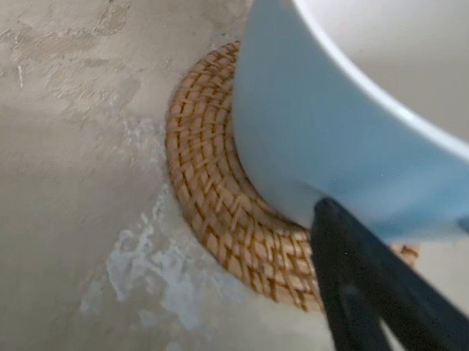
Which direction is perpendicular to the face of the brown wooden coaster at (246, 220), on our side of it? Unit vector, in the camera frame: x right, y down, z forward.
(0.18, -0.27, -0.95)
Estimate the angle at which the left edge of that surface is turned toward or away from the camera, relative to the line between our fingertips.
Away by 2 deg
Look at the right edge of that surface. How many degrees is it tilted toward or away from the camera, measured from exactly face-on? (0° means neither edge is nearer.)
Away by 12 deg
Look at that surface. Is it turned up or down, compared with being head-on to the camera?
Up
